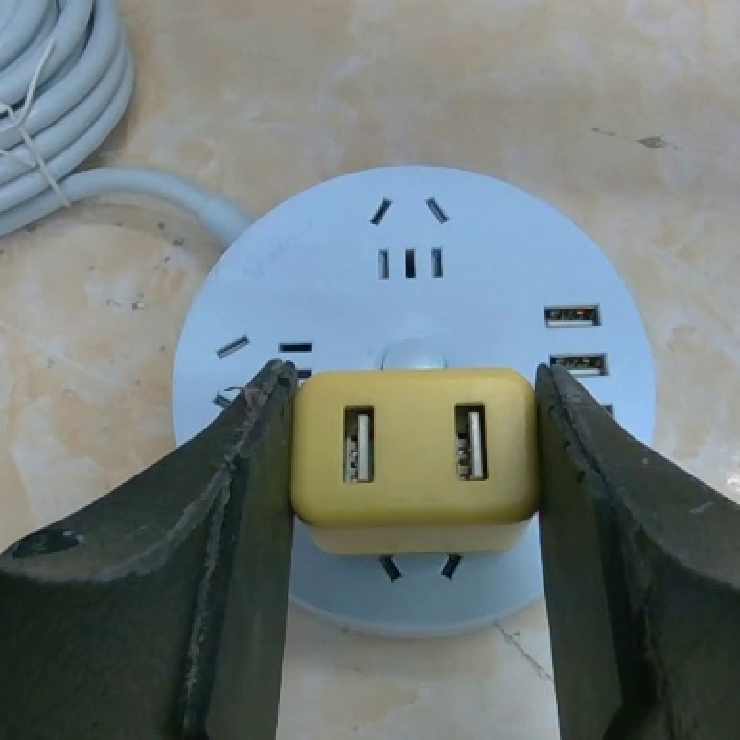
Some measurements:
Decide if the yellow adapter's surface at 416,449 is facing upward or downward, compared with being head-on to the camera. Up.
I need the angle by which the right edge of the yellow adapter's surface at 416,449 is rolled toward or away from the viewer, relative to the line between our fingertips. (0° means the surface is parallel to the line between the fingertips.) 0°.
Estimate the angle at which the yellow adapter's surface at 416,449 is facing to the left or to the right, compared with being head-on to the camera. 0°.
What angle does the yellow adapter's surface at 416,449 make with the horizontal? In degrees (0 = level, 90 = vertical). 2°.
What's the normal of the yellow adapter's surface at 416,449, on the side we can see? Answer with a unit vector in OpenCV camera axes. (-0.05, -0.31, -0.95)
